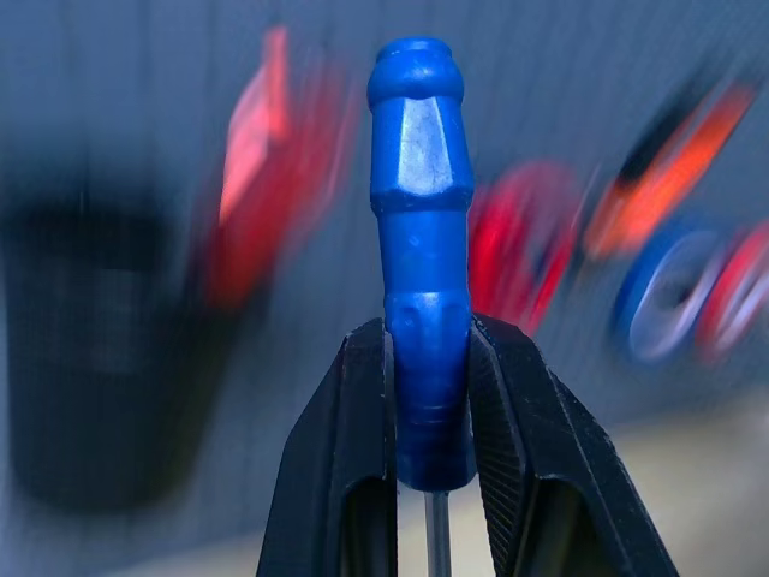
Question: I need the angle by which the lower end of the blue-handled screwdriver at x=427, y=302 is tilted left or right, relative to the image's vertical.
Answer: 3 degrees right.

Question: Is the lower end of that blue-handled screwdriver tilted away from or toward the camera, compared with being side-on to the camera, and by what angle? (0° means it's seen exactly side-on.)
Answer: 5 degrees away.

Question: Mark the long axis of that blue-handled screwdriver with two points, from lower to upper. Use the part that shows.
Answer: x=441, y=575 and x=411, y=38

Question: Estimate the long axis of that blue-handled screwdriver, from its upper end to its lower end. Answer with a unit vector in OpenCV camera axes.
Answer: [0.06, 1.00, 0.04]

